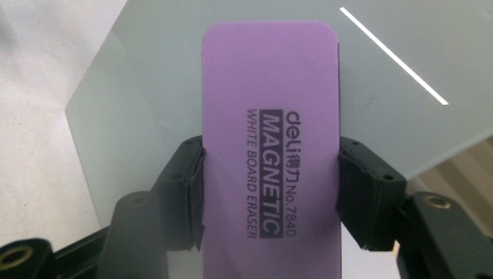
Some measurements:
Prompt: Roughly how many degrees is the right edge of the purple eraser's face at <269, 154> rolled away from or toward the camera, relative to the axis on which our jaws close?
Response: toward by 4 degrees

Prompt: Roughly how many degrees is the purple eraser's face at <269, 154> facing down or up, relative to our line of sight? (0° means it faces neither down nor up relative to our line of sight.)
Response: down by 3 degrees

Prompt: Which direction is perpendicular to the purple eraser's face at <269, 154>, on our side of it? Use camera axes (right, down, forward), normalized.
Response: [-0.07, 0.00, -1.00]

